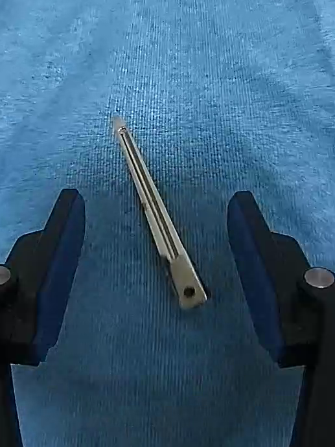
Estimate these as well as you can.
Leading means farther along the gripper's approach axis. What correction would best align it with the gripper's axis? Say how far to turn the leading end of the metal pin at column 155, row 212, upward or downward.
turn it down by 32 deg

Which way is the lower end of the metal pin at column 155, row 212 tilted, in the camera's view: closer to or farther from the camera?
closer

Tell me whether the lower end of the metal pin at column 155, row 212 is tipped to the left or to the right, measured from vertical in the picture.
right

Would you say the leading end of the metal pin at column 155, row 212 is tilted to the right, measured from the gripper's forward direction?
no

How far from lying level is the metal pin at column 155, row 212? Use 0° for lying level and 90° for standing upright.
0 deg

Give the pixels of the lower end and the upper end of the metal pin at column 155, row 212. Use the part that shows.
column 196, row 306 and column 117, row 115

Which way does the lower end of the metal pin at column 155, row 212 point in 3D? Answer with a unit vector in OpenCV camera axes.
(0.36, 0.85, -0.38)

